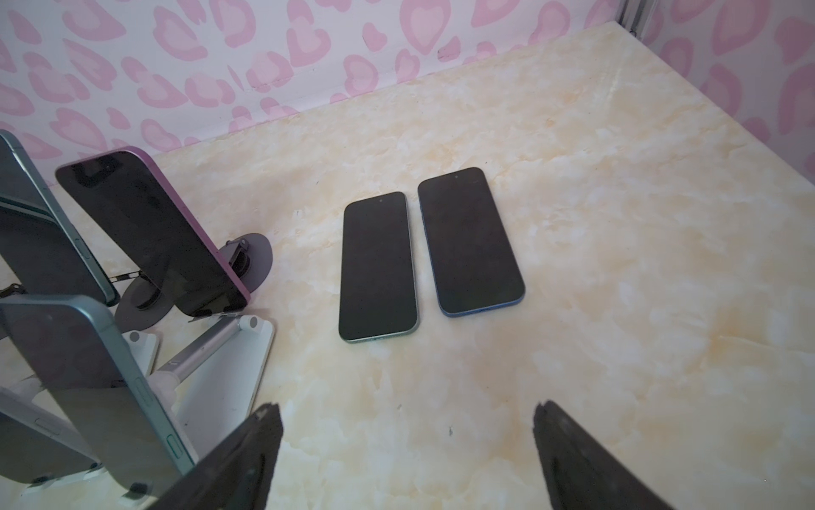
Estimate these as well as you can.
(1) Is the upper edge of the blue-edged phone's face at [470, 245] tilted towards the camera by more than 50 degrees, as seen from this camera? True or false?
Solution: false
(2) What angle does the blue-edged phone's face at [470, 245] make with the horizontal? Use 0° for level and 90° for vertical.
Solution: 1 degree
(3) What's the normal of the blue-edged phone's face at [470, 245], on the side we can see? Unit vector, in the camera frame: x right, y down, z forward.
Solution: (-0.21, -0.52, -0.83)
